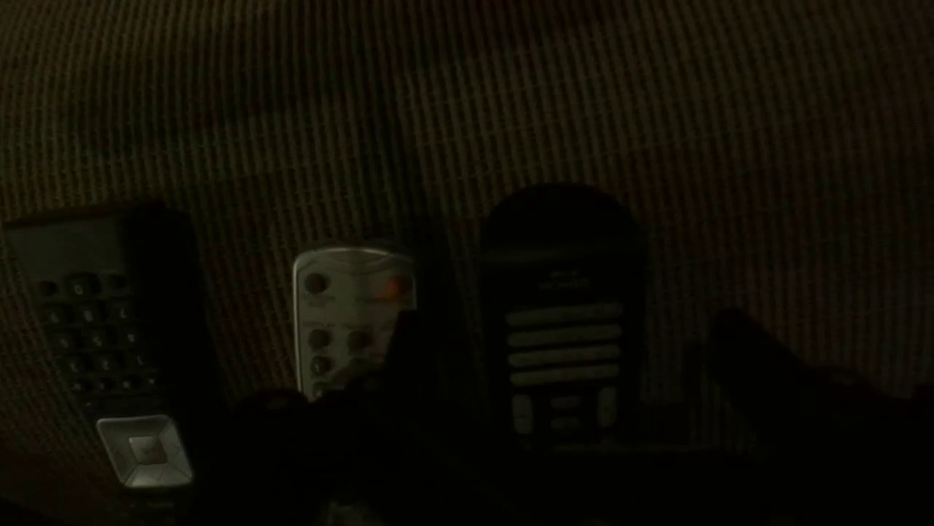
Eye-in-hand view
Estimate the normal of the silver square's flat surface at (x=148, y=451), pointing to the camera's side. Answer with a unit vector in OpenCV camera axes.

(-0.05, 0.36, -0.93)

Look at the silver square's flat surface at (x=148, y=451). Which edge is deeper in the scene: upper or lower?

Lower.

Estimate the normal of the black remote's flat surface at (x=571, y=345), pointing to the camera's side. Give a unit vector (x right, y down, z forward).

(0.04, 0.43, -0.90)

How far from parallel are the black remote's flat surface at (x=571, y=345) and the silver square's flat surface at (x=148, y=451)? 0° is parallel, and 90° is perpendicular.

7°.

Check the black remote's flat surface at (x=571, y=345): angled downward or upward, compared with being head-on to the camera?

Down.

